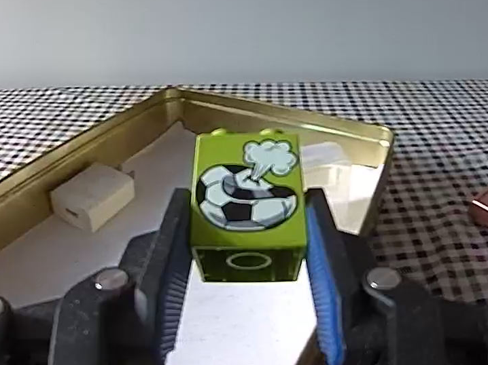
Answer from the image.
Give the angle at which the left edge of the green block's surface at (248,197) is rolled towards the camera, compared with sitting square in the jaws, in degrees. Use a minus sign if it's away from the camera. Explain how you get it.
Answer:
Normal (right, down, forward): x=0.00, y=-0.53, z=-0.85
Line between the fingertips: x=1.00, y=0.00, z=0.01
Result: -1
